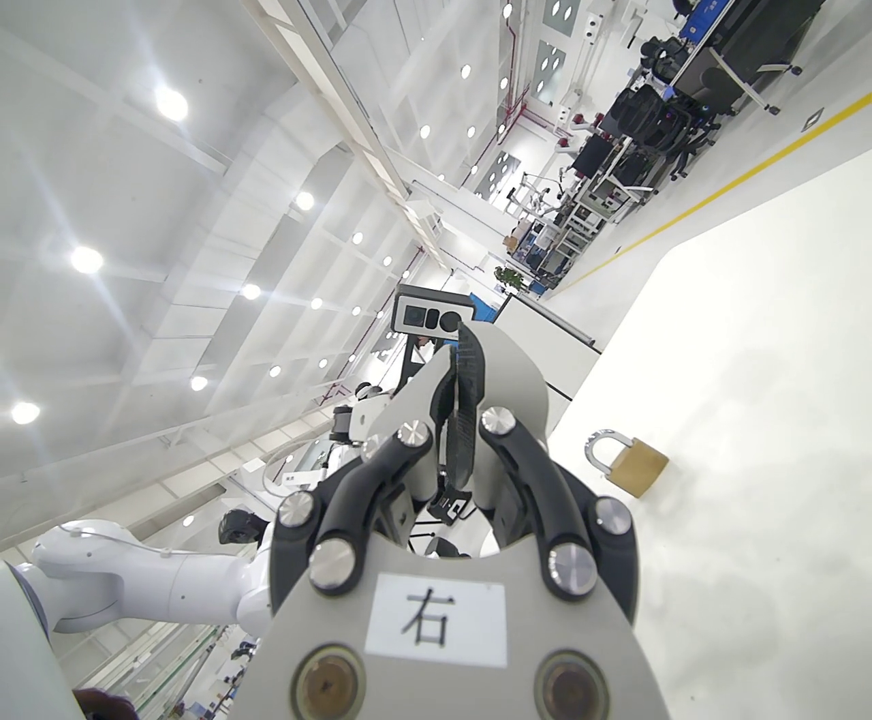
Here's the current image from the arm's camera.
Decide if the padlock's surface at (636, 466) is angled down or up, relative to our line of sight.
down
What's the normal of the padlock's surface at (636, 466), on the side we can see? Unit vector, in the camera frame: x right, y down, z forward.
[-0.27, 0.13, -0.95]
